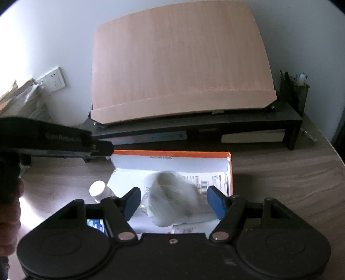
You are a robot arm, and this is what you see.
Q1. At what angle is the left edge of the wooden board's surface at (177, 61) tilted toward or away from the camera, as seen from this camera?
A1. away by 9°

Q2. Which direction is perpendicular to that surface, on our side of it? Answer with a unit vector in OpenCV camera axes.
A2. (-0.18, 0.08, -0.98)

